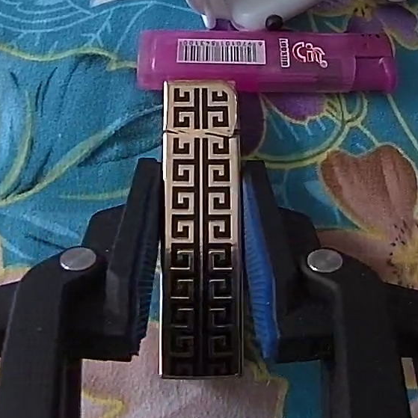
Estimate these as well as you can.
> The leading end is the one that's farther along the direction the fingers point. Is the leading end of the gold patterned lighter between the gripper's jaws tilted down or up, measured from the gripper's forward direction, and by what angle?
Up by 49°
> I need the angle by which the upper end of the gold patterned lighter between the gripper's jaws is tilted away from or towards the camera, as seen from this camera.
Away from the camera by 4°
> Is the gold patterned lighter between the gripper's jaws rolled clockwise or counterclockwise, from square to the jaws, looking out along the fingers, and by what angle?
Counterclockwise by 1°
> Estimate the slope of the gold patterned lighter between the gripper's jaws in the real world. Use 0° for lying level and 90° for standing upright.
2°
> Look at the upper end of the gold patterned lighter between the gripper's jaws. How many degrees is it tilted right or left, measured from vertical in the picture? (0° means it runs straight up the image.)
Left by 1°
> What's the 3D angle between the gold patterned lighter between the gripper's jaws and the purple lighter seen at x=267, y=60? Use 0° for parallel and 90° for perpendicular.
86°
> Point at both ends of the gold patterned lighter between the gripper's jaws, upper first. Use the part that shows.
x=199, y=81 and x=205, y=378
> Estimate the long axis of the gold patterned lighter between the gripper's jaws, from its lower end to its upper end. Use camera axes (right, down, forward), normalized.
(-0.03, -0.99, 0.11)
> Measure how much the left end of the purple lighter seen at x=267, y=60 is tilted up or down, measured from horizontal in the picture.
Up by 3°
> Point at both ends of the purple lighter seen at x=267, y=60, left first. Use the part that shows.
x=137, y=54 and x=396, y=66
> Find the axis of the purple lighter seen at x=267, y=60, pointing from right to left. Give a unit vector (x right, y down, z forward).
(-1.00, -0.05, -0.03)
